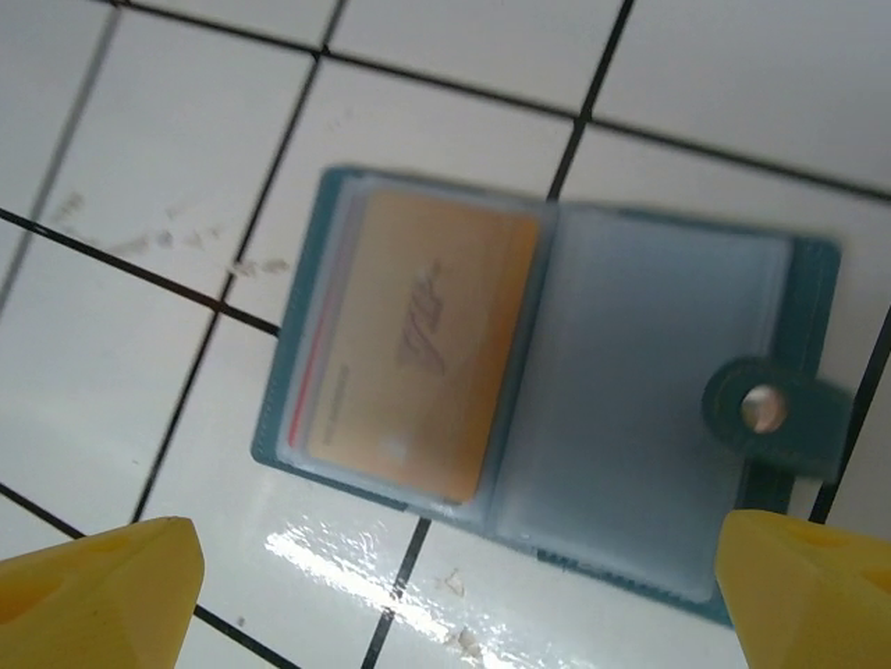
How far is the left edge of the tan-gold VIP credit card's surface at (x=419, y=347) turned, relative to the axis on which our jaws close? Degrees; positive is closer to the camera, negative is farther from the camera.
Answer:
-12
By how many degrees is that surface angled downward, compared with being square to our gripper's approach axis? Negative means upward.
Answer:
-32
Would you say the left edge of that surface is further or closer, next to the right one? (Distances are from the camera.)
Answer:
further
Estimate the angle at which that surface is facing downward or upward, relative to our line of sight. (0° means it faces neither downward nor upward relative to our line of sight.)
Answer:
5 degrees upward
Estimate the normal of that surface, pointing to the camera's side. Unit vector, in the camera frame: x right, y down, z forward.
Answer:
[-0.23, -0.10, -0.97]
